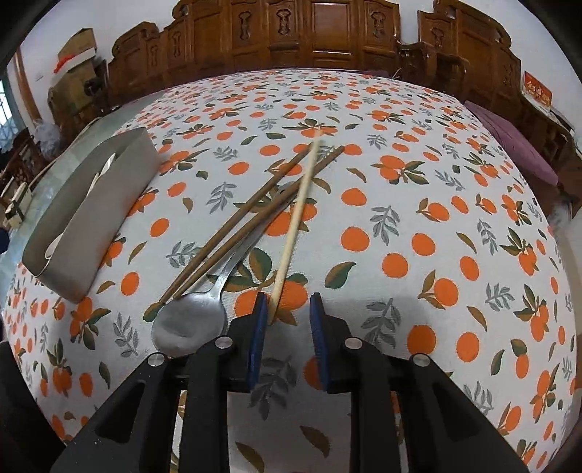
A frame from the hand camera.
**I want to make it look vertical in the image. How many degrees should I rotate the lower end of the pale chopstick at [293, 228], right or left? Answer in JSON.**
{"turn": "right", "degrees": 15}

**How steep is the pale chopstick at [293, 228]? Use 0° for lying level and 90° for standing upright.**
1°

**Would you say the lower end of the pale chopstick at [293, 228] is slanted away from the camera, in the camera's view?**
No

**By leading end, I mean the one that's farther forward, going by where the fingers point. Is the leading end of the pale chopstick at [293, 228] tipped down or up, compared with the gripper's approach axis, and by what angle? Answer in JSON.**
{"direction": "up", "degrees": 43}

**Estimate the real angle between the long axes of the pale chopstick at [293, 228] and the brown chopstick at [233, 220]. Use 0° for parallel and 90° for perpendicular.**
21°

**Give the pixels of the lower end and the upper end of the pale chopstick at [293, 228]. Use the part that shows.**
[268, 324] and [319, 133]

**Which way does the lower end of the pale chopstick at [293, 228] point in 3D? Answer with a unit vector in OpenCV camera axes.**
x=-0.22, y=0.81, z=-0.55

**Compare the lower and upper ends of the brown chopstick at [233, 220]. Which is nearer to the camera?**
The lower end

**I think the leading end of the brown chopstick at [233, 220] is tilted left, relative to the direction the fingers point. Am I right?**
No

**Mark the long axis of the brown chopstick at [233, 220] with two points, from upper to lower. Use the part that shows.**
[313, 144] and [160, 303]

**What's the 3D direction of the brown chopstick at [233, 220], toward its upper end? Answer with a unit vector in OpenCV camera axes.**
x=0.55, y=-0.70, z=0.46

